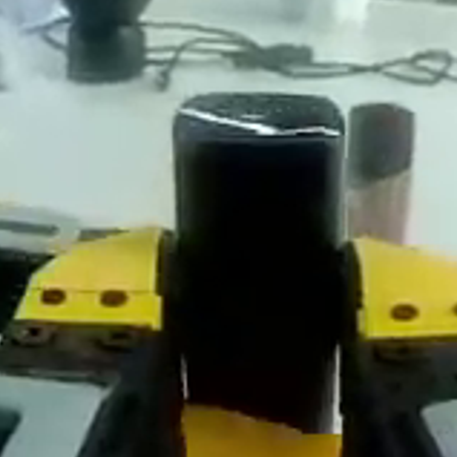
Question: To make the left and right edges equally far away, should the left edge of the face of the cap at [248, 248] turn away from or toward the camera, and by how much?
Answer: Turn it toward the camera by 3 degrees.

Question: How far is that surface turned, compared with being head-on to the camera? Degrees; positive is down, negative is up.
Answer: 23

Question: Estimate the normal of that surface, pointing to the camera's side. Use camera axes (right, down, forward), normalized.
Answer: [-0.08, 0.36, -0.93]

